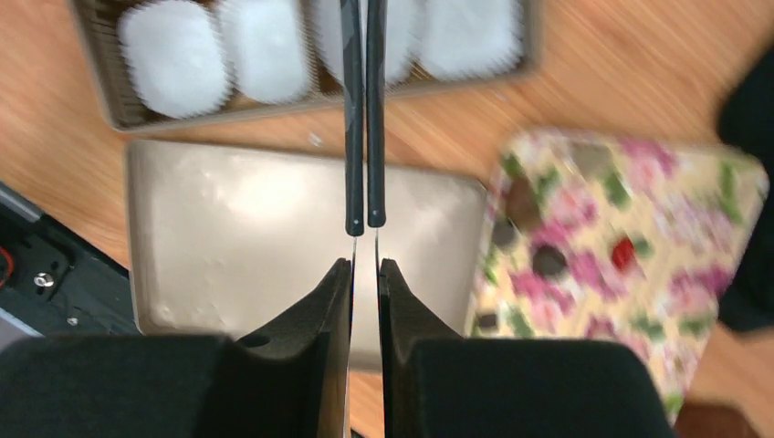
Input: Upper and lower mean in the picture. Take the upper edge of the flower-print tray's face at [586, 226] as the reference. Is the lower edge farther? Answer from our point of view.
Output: yes
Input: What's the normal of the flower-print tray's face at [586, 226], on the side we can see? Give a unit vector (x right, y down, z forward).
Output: x=-0.05, y=0.27, z=-0.96
